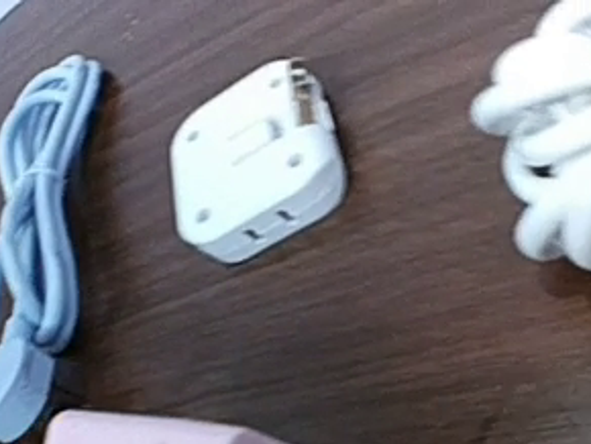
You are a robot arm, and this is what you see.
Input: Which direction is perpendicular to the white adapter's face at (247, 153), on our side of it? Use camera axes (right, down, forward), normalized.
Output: (-0.53, -0.47, -0.71)
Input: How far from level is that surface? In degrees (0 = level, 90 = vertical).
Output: 1 degree
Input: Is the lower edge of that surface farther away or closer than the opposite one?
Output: closer
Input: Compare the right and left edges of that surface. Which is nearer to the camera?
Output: the right edge
